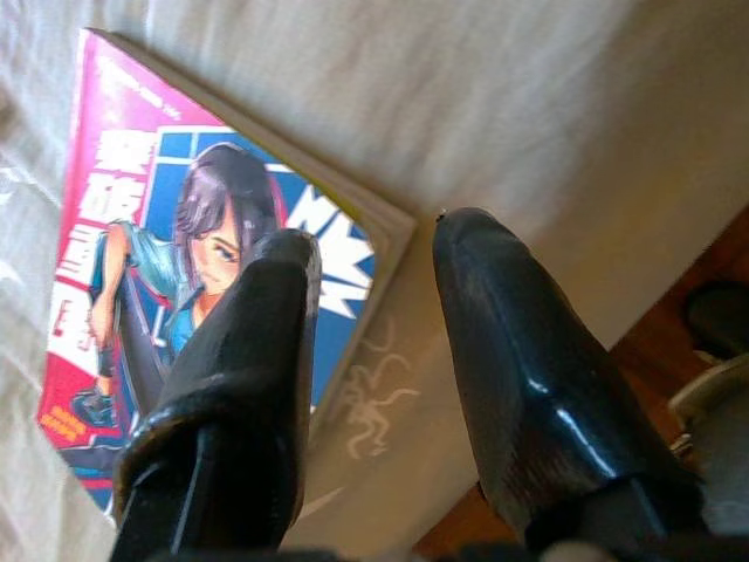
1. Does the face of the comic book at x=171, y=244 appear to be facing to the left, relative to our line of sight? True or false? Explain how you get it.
Normal (right, down, forward): (-0.48, 0.20, -0.86)
Result: True
